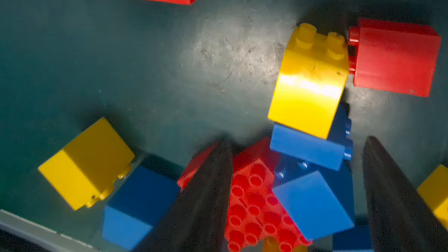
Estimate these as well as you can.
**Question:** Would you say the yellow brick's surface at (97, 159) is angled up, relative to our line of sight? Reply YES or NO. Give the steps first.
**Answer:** Normal (right, down, forward): (0.65, -0.25, -0.72)
Result: YES

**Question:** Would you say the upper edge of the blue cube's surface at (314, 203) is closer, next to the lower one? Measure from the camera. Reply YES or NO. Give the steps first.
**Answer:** Normal (right, down, forward): (-0.37, 0.58, -0.72)
Result: YES

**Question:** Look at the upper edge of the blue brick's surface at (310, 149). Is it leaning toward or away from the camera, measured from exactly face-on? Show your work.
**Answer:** Normal (right, down, forward): (-0.37, 0.56, -0.74)
Result: toward the camera

